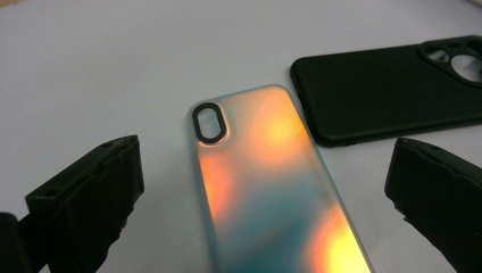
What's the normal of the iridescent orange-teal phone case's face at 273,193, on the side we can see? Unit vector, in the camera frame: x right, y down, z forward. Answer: x=0.01, y=-0.46, z=-0.89
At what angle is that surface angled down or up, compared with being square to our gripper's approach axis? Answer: 45 degrees up.
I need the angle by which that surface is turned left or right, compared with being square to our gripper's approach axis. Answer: 1 degree right.
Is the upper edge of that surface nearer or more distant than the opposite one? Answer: More distant.
